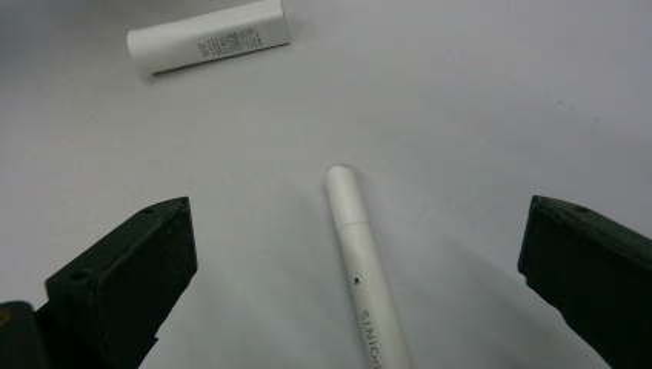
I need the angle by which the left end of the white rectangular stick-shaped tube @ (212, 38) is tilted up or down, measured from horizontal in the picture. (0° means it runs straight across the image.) 11 degrees down
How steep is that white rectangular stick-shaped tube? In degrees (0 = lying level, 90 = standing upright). 3 degrees
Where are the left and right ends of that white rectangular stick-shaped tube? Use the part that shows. (131, 53) and (286, 24)
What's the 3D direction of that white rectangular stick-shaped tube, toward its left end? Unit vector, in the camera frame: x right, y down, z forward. x=-0.98, y=0.18, z=0.00
